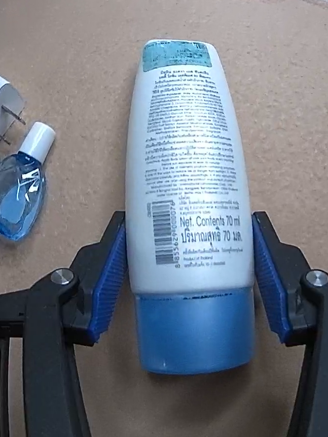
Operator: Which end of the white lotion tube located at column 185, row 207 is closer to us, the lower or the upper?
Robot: The lower end
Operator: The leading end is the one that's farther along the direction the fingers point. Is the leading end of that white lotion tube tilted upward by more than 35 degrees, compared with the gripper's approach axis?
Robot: Yes
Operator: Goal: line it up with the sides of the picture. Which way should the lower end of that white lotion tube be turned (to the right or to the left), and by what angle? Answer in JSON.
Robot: {"turn": "left", "degrees": 3}
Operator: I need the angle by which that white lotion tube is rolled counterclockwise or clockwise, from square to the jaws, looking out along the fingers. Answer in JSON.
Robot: {"direction": "CCW", "degrees": 4}
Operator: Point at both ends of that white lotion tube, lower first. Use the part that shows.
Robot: column 194, row 374 and column 176, row 38
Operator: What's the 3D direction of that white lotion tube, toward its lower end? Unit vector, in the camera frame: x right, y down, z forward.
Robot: x=0.03, y=0.99, z=-0.15
